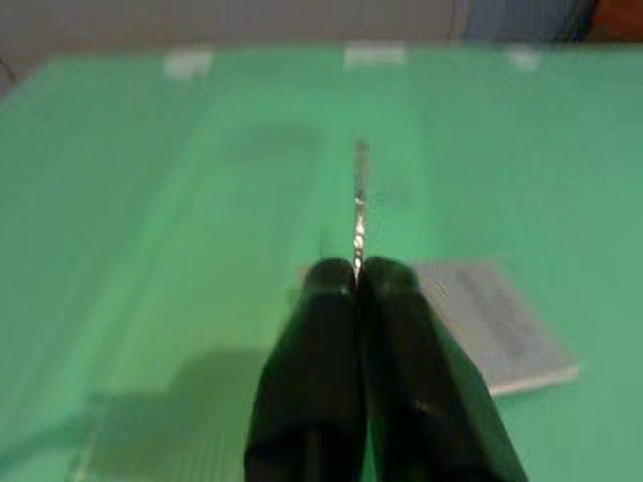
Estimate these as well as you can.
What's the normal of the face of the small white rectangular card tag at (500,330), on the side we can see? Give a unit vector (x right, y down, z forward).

x=0.06, y=-0.69, z=-0.72

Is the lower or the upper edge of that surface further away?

Upper.

